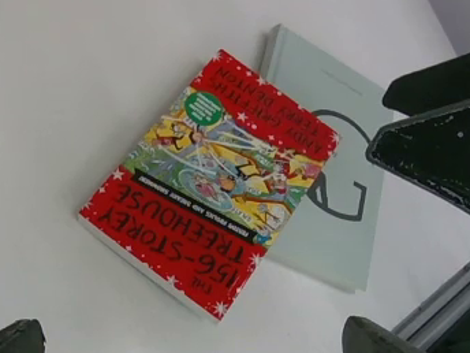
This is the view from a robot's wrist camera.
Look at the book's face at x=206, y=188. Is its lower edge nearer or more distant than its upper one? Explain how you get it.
Normal (right, down, forward): [0.31, -0.40, -0.86]
Result: nearer
